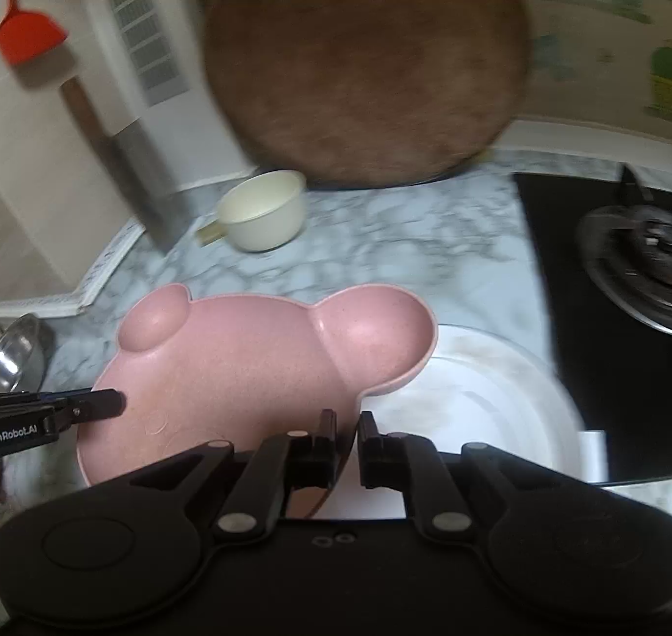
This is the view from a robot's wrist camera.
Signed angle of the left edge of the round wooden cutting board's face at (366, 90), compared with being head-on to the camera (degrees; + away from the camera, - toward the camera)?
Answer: 2
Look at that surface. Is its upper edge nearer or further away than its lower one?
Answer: Nearer
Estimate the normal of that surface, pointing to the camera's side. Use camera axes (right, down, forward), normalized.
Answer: [-0.09, 0.80, -0.59]
